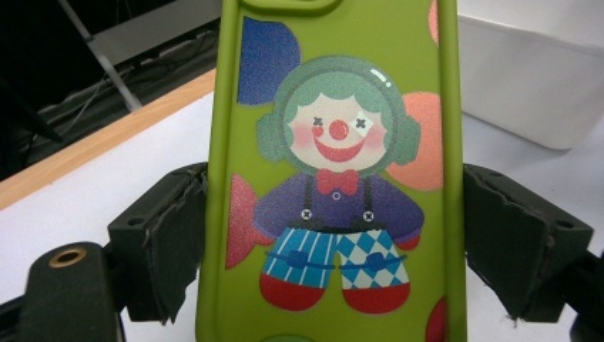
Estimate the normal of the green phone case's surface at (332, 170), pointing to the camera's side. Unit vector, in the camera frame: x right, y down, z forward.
x=-0.02, y=-0.13, z=-0.99
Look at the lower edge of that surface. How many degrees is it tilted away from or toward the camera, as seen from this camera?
8 degrees toward the camera.
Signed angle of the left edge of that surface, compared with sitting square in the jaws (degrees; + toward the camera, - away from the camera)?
-1
